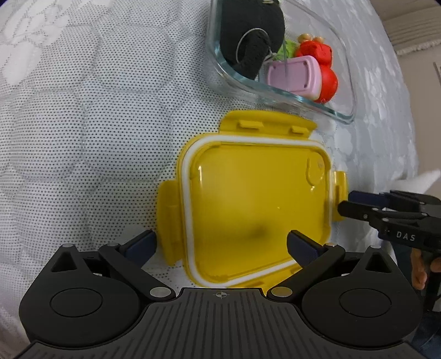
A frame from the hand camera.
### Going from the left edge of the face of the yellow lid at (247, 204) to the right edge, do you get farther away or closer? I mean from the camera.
farther away

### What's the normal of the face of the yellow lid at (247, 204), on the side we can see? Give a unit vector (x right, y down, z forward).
[0.41, 0.01, -0.91]

